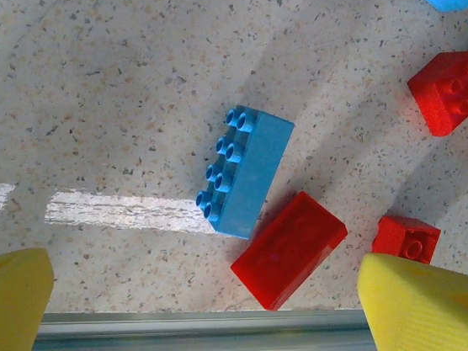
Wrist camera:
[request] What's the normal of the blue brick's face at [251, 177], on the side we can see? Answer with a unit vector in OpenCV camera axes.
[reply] (0.32, 0.29, -0.90)
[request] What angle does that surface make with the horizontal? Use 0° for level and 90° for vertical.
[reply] 3 deg
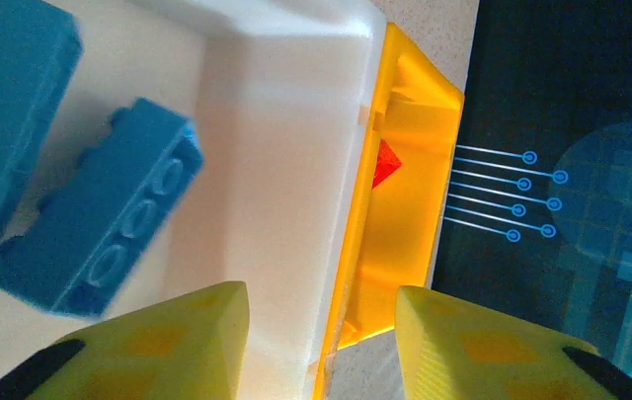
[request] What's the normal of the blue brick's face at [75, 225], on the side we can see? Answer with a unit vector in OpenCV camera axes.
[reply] (0.09, -0.25, -0.96)
